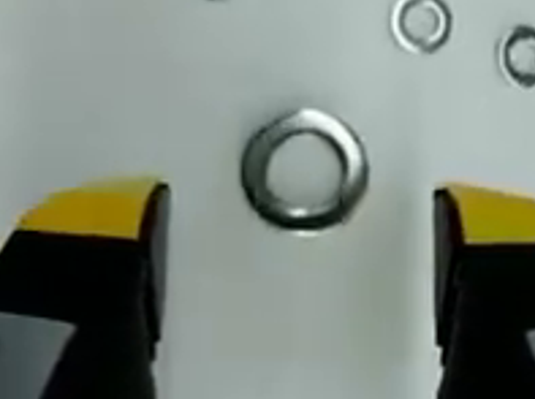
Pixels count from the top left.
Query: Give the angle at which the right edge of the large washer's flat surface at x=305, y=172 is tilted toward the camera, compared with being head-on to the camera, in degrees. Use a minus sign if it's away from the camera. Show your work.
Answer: Normal (right, down, forward): [0.01, 0.13, -0.99]
Result: -4
